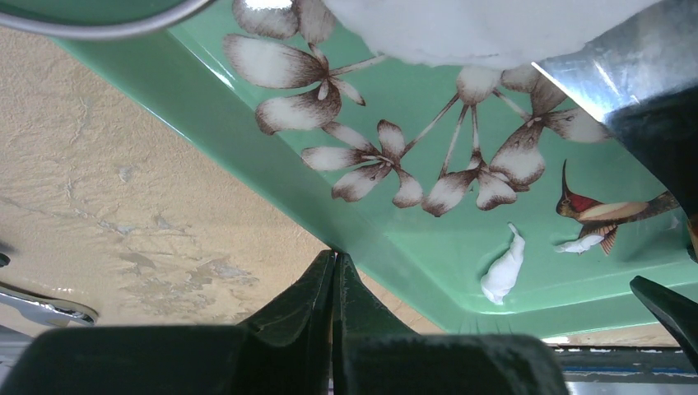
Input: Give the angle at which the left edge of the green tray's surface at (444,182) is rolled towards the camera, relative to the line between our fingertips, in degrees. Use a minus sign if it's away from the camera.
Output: -2
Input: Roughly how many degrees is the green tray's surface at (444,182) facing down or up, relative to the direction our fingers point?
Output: 5° down
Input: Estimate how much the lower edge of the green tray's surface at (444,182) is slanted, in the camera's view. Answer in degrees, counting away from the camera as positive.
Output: 51
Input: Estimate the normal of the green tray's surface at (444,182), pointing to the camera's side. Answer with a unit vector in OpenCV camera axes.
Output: (-0.04, 0.79, -0.61)
